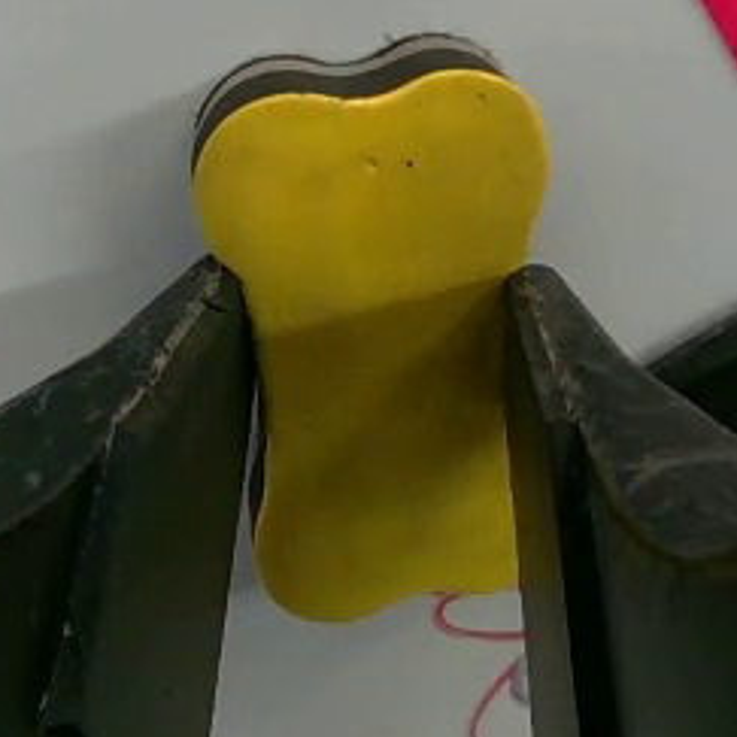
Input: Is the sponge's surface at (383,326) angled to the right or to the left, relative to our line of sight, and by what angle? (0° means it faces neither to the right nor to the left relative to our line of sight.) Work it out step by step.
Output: Normal (right, down, forward): (0.12, 0.53, -0.84)
Result: 9 degrees right
